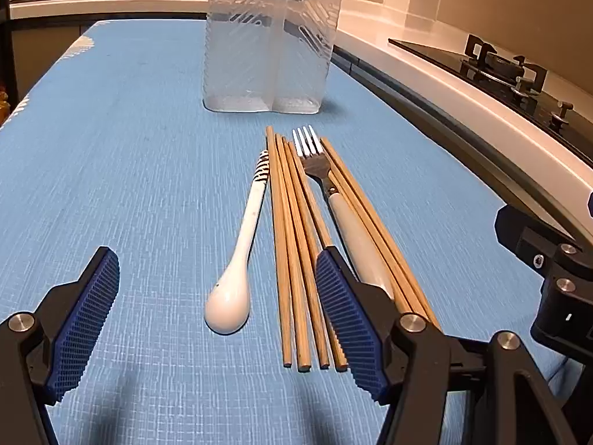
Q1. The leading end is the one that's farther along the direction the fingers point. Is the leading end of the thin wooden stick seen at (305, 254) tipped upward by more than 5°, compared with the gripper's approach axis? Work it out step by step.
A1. Ends: upper (282, 139); lower (323, 368)
Axis, lower to upper (right, down, forward): (-0.13, -0.66, 0.74)
Fingers: (-0.21, -0.43, 0.88)
Result: yes

